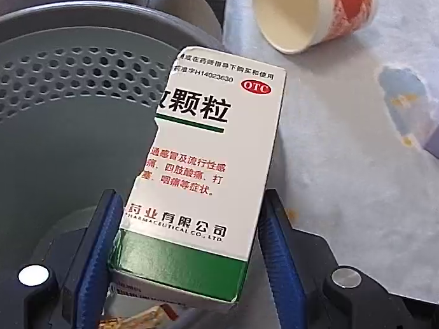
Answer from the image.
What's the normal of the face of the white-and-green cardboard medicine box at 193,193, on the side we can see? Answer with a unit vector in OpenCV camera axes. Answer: x=0.04, y=-0.44, z=-0.90
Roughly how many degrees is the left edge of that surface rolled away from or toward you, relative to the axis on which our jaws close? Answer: 2 degrees away
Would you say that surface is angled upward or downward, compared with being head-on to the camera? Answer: Up
